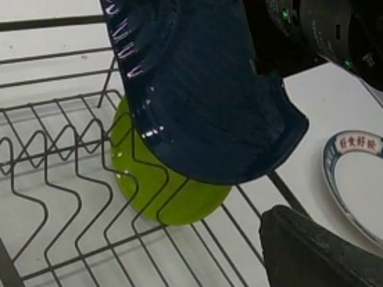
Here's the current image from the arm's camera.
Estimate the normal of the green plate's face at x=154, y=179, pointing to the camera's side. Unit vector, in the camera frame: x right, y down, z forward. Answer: x=-0.56, y=0.00, z=-0.83
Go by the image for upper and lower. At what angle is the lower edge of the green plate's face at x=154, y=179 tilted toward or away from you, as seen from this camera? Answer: away from me by 4 degrees
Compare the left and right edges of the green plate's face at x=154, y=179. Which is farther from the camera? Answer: the left edge
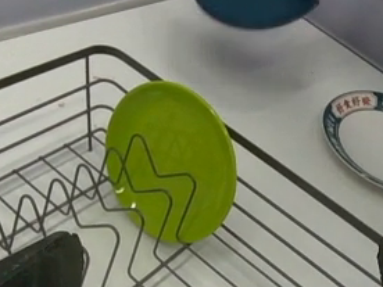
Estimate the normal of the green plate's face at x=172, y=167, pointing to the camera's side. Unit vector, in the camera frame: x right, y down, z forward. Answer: x=-0.58, y=0.13, z=-0.80
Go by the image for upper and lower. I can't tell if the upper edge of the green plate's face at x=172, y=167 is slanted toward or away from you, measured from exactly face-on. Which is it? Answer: toward me
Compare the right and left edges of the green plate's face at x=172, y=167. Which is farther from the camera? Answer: the left edge
